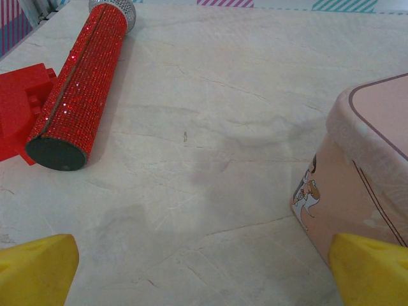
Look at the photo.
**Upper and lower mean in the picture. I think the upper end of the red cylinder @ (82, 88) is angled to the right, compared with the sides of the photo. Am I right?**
yep

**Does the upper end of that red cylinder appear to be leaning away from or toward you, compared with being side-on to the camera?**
away

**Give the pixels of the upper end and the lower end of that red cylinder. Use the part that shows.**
(115, 6) and (50, 168)

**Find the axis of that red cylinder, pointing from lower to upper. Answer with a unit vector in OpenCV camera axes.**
x=-0.03, y=-0.80, z=0.60

